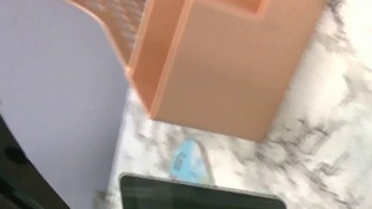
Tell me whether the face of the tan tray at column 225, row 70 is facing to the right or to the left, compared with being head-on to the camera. to the right
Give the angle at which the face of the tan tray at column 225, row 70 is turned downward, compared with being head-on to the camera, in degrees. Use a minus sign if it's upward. 27
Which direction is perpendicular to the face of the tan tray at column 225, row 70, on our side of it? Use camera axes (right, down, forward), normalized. (0.31, 0.46, -0.83)
